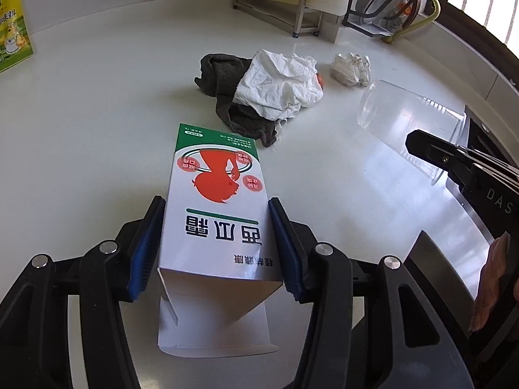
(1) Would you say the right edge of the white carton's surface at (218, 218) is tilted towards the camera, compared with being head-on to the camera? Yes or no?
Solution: No.
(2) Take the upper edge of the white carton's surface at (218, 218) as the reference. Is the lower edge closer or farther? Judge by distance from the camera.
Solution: Closer.
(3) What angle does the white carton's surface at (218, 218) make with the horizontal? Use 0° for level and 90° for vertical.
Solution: 16°.
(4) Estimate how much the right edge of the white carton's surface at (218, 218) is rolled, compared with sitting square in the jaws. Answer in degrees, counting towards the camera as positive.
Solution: -16
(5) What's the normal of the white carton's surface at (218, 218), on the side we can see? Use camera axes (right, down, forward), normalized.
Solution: x=0.39, y=-0.64, z=-0.66
